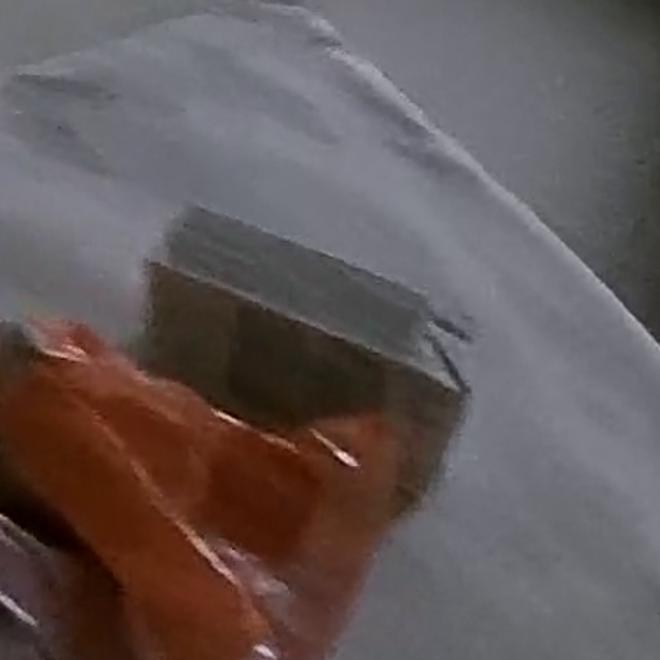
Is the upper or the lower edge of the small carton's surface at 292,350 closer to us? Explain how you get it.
Normal (right, down, forward): (-0.28, 0.55, -0.78)
Result: upper

